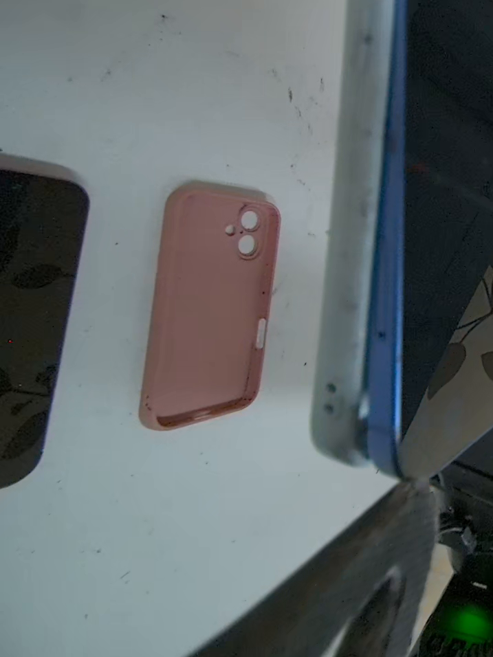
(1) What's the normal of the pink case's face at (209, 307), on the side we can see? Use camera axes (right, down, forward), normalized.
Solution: [0.71, 0.11, -0.70]
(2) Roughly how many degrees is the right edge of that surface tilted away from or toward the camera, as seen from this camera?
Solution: 43° away from the camera
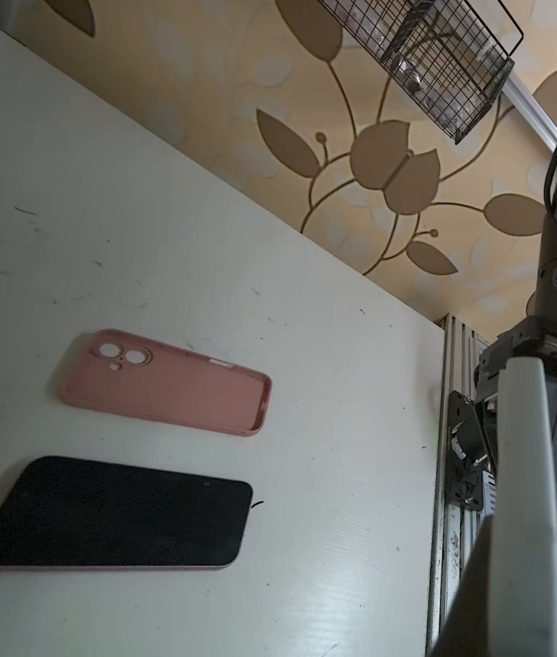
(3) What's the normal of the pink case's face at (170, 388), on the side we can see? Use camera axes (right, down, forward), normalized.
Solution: [0.39, -0.58, -0.72]
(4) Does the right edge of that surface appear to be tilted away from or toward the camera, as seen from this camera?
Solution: away from the camera
